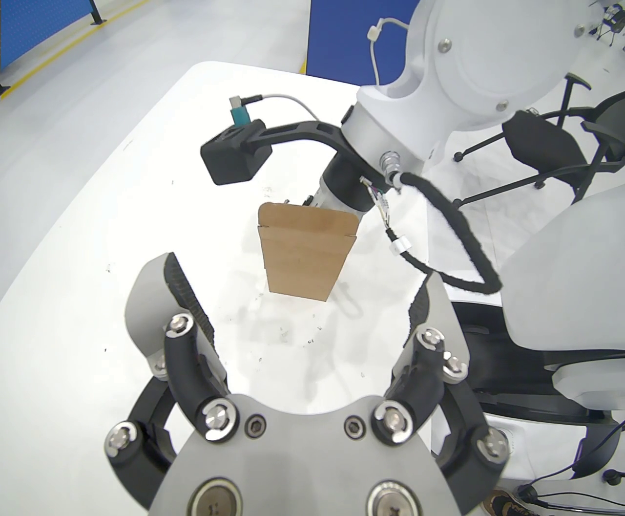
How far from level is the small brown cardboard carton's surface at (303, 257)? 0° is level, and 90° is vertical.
88°
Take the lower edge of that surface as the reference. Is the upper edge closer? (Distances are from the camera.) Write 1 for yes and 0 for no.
1
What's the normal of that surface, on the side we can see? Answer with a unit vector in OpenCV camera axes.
(-0.13, 0.86, -0.50)
